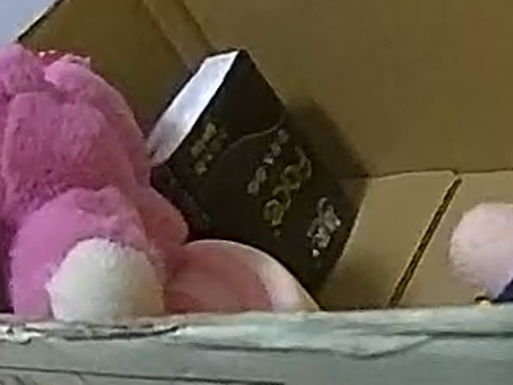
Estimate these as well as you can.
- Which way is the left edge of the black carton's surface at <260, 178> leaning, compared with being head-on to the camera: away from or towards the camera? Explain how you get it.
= Normal (right, down, forward): [0.70, -0.10, -0.71]
Result: towards
